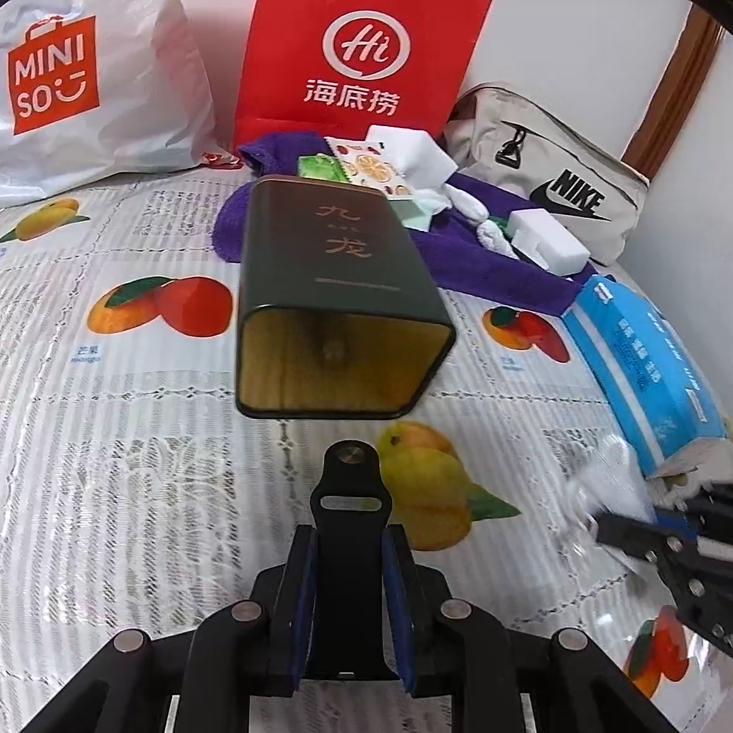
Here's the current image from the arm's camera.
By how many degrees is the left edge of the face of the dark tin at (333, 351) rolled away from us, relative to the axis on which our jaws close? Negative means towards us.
-9

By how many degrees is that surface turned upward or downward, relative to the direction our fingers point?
44° downward

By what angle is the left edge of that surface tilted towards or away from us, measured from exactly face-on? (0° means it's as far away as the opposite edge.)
11° towards us

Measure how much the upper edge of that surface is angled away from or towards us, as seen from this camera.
47° towards us

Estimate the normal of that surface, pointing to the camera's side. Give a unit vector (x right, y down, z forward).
(0.18, 0.75, -0.64)

